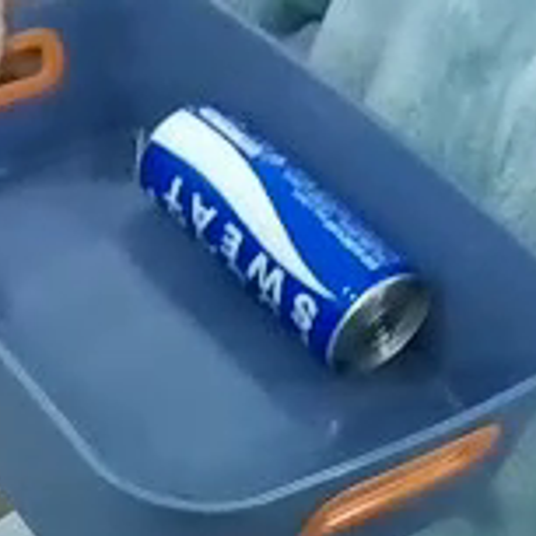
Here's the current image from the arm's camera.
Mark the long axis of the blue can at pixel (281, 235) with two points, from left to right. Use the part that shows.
(155, 129) and (404, 345)
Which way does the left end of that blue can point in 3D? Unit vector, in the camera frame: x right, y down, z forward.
[-0.63, -0.59, 0.51]
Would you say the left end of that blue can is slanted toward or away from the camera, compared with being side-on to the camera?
away
